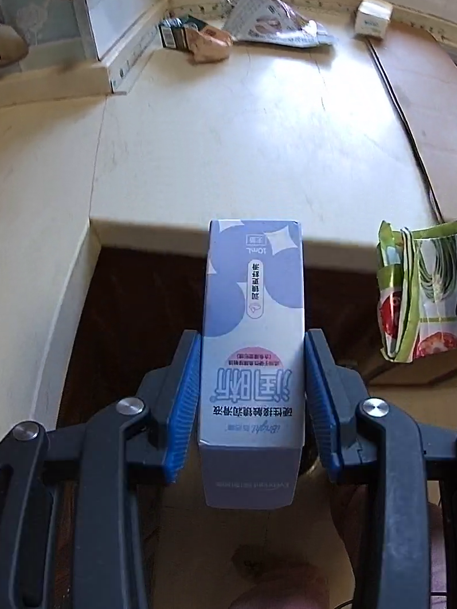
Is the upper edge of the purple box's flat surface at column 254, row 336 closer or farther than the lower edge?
Farther.
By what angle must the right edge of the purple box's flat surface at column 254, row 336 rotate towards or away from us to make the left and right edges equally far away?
0°.
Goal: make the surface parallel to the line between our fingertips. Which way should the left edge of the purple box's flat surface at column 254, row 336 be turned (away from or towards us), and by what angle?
Turn it 2° towards us.
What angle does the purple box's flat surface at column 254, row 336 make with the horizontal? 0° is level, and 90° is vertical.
4°.
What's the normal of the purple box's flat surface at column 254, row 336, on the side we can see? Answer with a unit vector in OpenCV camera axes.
x=-0.06, y=-0.34, z=-0.94
